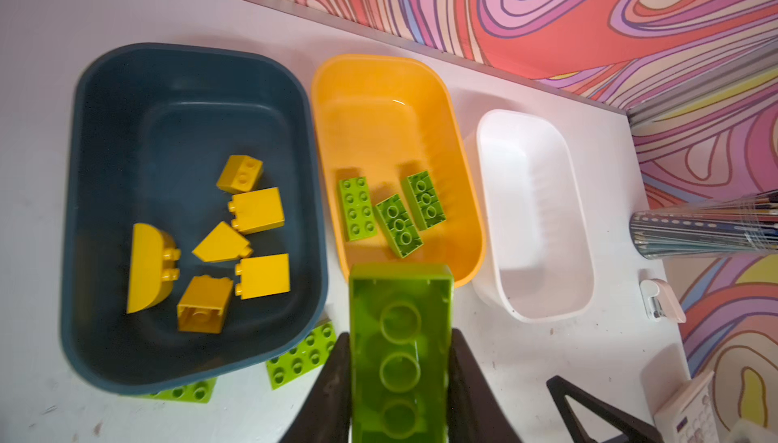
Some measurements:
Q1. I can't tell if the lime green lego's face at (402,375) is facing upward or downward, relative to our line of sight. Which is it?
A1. Downward.

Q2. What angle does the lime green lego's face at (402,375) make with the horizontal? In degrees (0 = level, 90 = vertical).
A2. 28 degrees.

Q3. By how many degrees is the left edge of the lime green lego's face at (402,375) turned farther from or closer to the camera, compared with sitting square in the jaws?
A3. 1 degree farther from the camera.

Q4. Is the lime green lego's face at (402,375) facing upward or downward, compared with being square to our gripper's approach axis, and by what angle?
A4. 25 degrees upward.

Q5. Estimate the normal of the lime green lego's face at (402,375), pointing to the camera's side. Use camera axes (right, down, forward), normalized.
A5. (-0.02, 0.12, -0.99)

